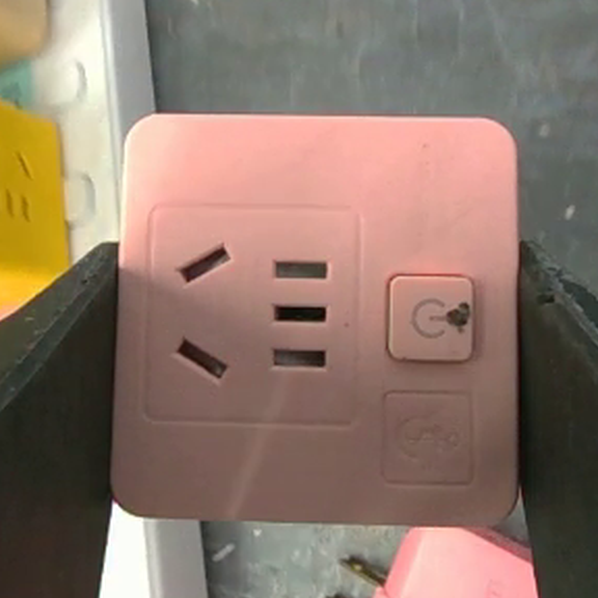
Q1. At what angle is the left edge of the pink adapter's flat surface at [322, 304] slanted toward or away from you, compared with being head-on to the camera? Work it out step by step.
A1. Normal (right, down, forward): (-0.07, 0.01, -1.00)
Result: Away from me by 3 deg

